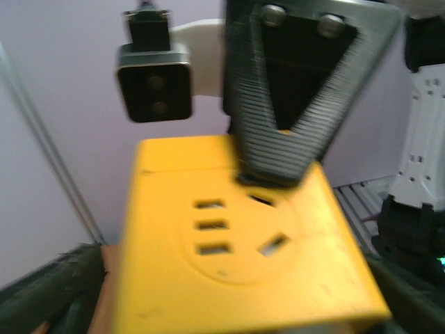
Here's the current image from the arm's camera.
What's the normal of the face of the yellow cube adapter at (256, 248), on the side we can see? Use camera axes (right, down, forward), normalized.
(-0.01, -0.61, -0.79)
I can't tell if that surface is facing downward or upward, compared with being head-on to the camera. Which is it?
upward
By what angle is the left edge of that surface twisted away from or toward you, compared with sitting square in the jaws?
1° away from me
